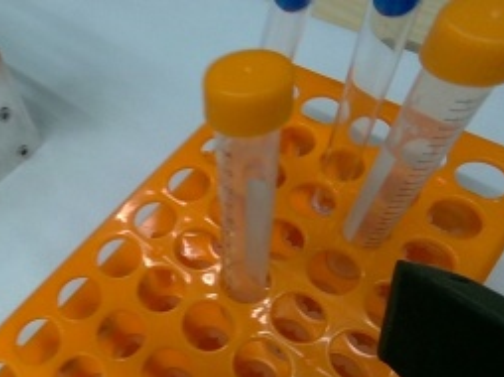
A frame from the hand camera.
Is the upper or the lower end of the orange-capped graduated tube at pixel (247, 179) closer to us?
The upper end
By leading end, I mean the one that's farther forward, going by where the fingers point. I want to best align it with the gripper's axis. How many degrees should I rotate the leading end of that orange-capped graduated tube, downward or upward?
Turn it 55 deg upward
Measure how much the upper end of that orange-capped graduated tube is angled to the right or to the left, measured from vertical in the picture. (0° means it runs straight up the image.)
0 deg
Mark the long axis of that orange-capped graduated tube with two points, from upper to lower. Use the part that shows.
(248, 50) and (246, 301)
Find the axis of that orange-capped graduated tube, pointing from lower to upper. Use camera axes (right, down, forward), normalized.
[0.00, -0.68, -0.73]
